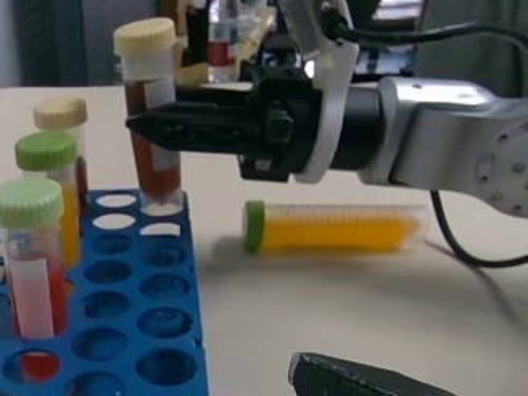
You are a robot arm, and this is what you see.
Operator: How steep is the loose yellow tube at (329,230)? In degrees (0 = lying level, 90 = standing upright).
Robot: 1 deg.
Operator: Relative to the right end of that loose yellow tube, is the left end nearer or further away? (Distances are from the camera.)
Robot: Nearer.
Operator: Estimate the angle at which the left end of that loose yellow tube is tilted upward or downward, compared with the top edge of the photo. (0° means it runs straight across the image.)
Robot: 0 deg.
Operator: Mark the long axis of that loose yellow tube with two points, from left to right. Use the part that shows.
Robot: (244,230) and (423,231)
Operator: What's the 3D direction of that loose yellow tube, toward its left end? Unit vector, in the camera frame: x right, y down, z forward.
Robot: (-0.99, -0.02, -0.12)
